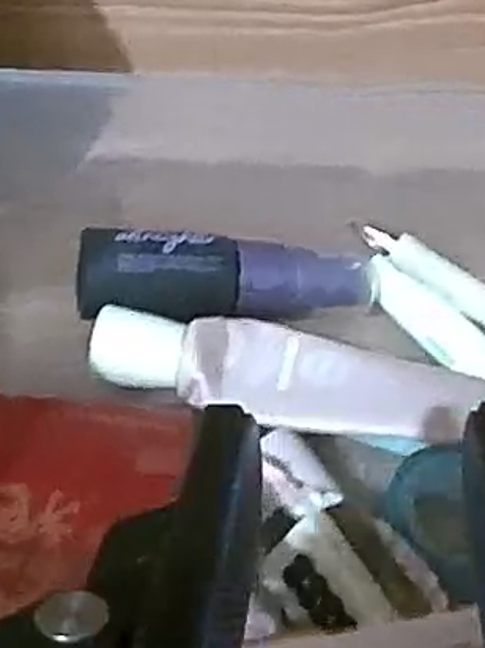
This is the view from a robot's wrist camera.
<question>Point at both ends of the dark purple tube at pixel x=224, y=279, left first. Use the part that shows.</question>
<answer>x=75, y=268 and x=372, y=289</answer>
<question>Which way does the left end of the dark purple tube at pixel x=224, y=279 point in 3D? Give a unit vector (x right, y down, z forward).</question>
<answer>[-0.93, -0.04, -0.36]</answer>
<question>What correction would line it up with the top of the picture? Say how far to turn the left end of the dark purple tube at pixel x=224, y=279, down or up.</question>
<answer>turn it 4° down</answer>
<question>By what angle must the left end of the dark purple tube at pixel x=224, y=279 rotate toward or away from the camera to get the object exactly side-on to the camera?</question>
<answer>turn it 20° away from the camera</answer>
